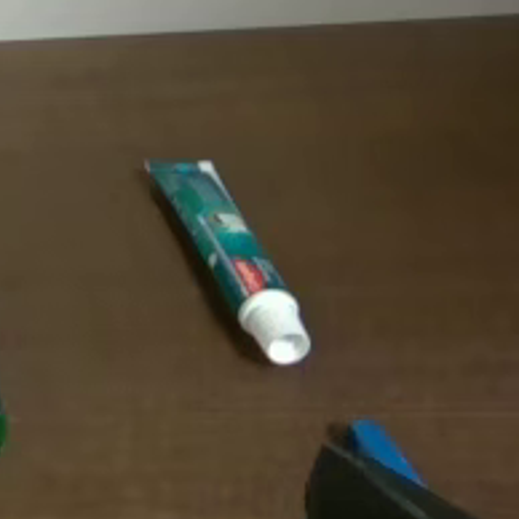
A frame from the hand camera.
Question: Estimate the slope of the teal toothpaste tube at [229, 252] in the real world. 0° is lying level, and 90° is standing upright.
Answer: 2 deg.

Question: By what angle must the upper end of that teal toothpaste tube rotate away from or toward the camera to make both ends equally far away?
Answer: Turn it toward the camera by 51 deg.

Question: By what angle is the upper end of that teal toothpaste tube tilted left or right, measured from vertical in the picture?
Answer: Left by 32 deg.

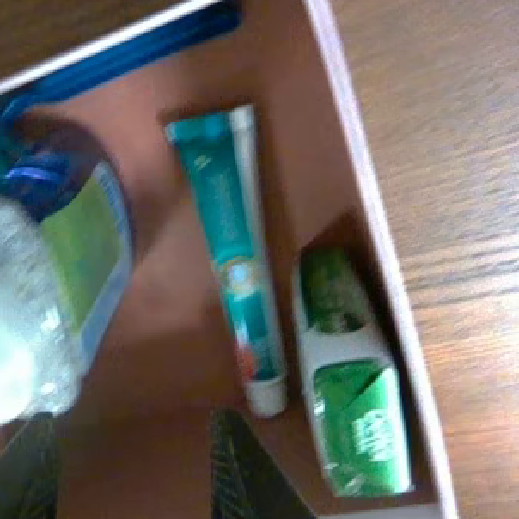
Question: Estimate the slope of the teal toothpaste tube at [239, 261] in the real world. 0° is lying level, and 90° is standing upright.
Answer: 5 deg.

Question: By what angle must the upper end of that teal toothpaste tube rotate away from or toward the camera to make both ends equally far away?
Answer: Turn it away from the camera by 21 deg.

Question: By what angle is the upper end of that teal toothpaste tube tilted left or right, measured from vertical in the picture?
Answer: Left by 12 deg.

